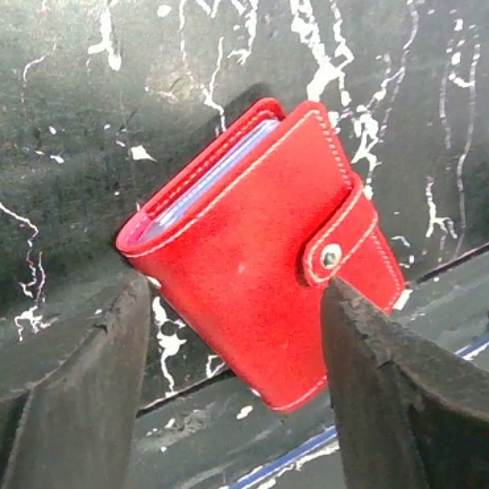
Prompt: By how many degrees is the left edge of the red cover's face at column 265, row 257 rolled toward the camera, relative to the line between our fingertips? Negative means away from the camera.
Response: 30

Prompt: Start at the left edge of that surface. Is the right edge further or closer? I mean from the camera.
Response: further

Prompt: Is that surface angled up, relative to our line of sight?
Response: no

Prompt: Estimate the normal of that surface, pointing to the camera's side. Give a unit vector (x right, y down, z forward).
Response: x=0.51, y=0.40, z=-0.76

